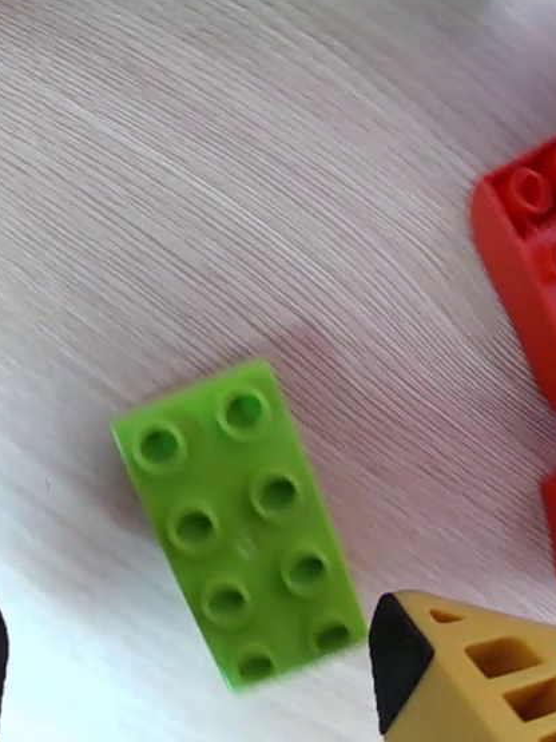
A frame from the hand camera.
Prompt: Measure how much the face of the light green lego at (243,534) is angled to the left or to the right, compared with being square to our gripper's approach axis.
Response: To the left by 5°

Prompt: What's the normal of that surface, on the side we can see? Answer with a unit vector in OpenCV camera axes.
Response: x=0.10, y=-0.01, z=-1.00

